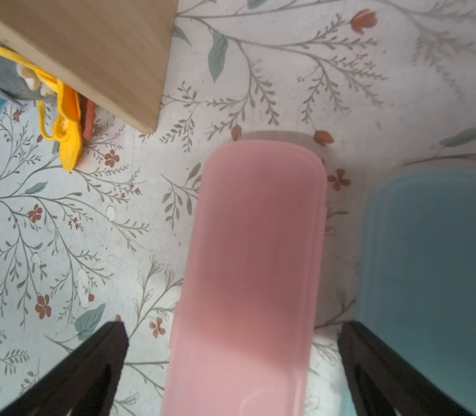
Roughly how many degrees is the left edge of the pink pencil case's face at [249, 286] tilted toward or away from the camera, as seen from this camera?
13 degrees away from the camera
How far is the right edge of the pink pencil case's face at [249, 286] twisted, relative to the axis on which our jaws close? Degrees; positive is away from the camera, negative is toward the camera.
-17
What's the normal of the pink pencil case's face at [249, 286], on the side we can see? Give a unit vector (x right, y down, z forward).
[-0.27, -0.14, -0.95]
